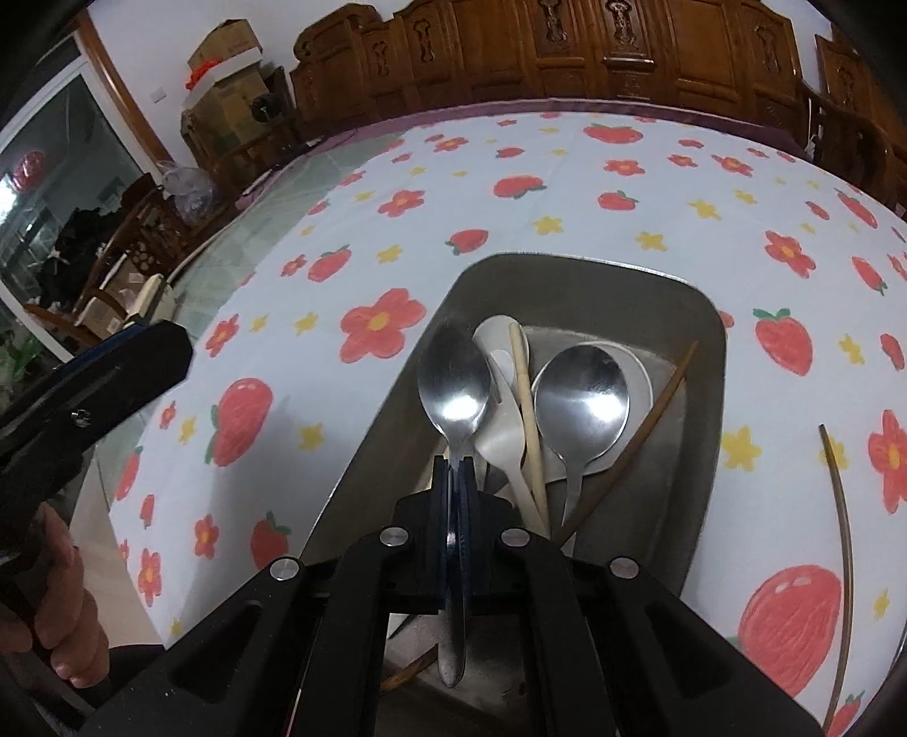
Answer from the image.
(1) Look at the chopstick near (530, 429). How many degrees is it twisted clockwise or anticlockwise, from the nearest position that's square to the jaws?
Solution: 6 degrees anticlockwise
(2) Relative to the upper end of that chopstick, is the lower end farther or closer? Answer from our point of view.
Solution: Closer
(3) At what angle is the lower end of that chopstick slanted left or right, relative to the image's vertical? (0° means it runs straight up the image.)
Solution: 8 degrees right
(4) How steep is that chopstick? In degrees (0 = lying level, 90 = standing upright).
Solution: 12 degrees
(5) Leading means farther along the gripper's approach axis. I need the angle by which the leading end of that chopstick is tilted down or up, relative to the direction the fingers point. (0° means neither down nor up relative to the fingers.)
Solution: 53 degrees up
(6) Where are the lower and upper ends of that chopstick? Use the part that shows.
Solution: (543, 536) and (513, 322)
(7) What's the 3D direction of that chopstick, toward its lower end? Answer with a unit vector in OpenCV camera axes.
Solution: x=0.08, y=0.91, z=-0.41
